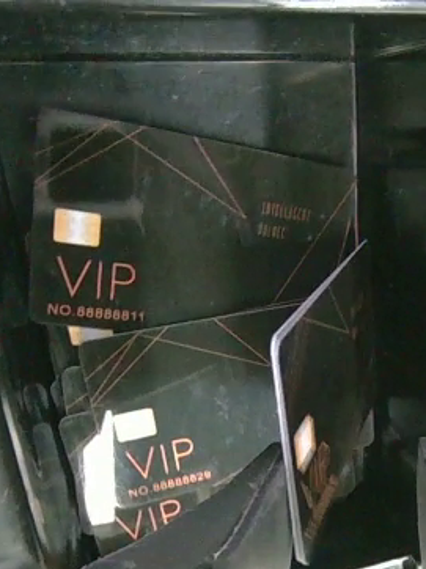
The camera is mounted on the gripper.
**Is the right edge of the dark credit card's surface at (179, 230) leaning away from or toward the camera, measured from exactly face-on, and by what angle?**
Away by 8 deg

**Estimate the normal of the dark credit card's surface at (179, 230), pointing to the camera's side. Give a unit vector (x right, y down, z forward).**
(0.19, 0.14, -0.97)

